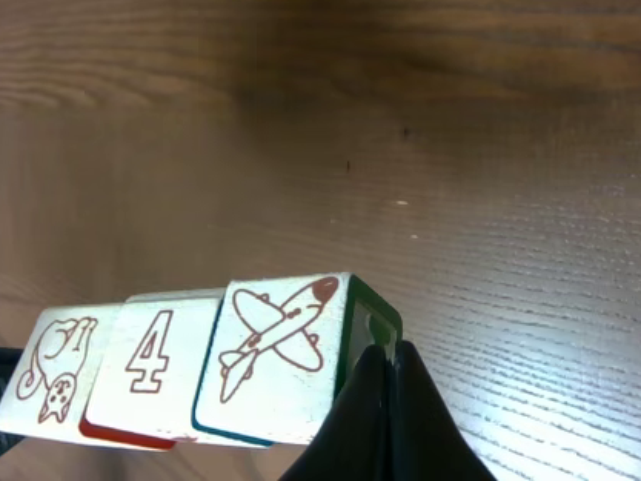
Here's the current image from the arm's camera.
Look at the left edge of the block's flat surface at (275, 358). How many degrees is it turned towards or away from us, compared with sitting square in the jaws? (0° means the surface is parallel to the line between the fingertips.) 25° away.
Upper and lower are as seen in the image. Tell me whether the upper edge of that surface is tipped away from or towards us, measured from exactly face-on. Away.
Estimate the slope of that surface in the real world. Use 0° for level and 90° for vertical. 29°.
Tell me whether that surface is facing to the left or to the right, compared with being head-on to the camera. Left.
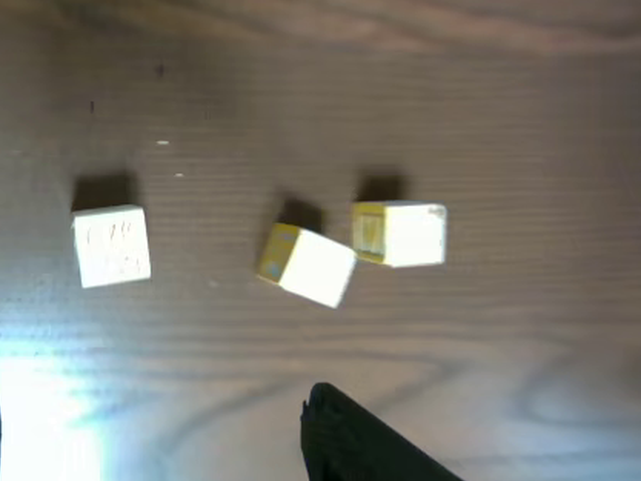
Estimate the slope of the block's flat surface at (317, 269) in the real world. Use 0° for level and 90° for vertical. 3°.
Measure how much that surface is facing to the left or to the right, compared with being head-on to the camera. 30° right.
